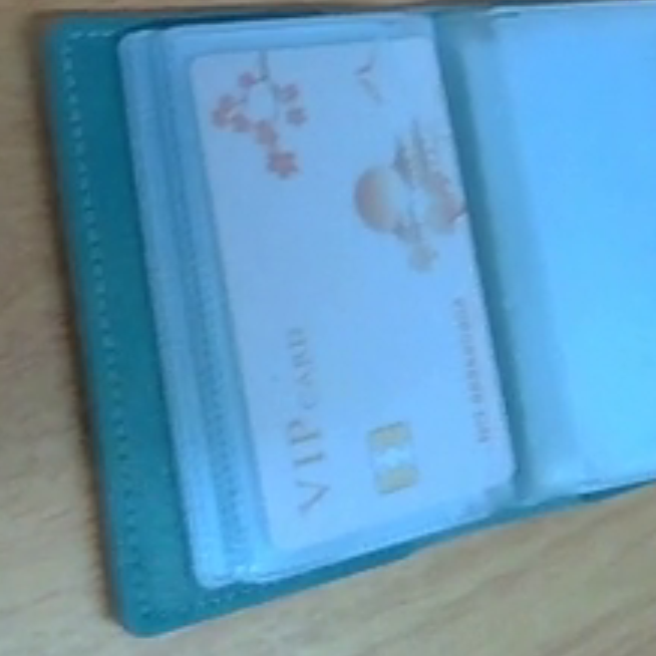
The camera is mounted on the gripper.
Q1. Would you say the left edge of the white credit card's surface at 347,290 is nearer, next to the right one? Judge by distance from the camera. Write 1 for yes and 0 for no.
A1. 1

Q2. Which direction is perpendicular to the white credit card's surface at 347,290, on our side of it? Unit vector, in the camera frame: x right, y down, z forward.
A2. x=0.53, y=-0.03, z=-0.85

